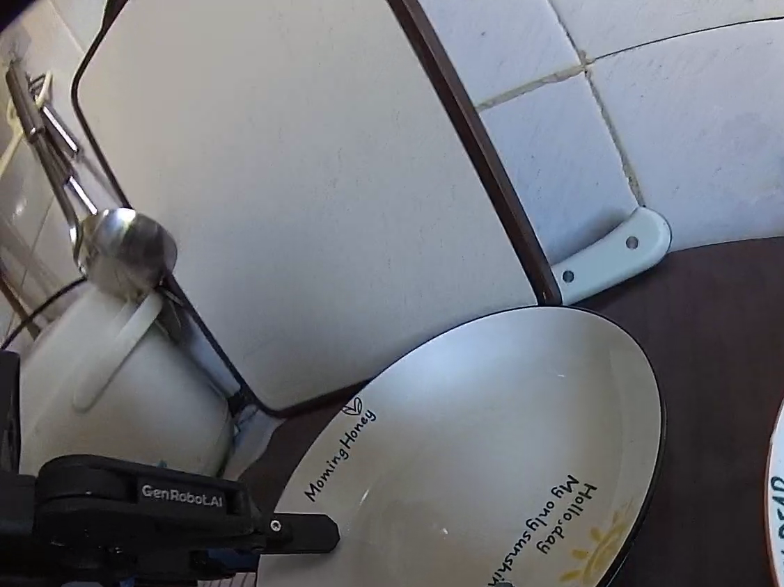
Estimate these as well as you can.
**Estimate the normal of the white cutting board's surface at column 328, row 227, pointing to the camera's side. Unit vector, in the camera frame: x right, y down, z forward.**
[-0.46, 0.45, -0.76]

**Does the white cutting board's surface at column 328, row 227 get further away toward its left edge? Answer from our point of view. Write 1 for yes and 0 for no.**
1

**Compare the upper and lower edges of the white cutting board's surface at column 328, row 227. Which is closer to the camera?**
upper

